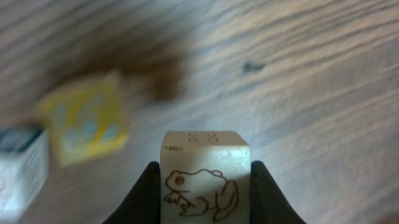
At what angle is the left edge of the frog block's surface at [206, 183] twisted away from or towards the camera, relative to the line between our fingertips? 5° towards
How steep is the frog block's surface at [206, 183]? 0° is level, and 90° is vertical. 13°
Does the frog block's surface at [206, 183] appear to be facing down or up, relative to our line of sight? down
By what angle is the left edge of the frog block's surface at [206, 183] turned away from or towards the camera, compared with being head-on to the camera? 7° towards
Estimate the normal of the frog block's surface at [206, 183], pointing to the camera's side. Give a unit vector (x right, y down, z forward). [0.09, 0.14, -0.99]
